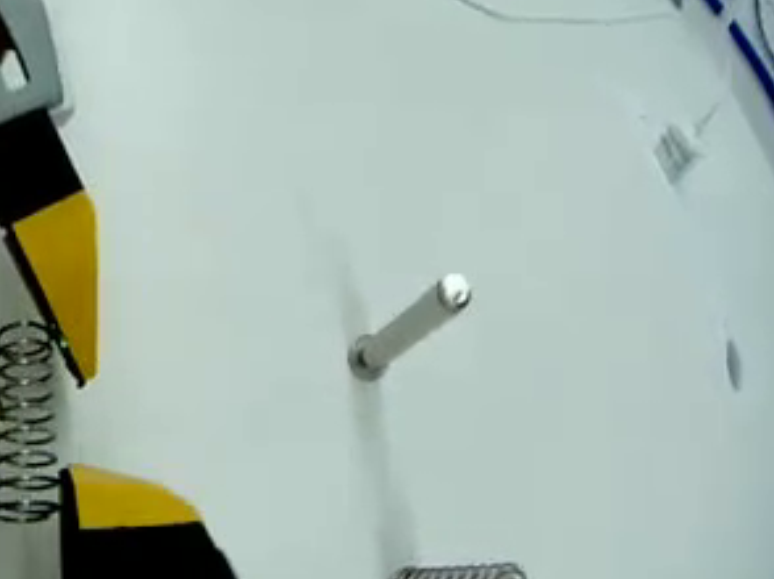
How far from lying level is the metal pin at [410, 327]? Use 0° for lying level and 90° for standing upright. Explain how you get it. Ends: left [351, 370]; right [466, 281]
Axis, right to left (right, down, forward): (-0.49, 0.43, 0.76)
Up: (0.49, -0.42, -0.76)
Result: 89 deg
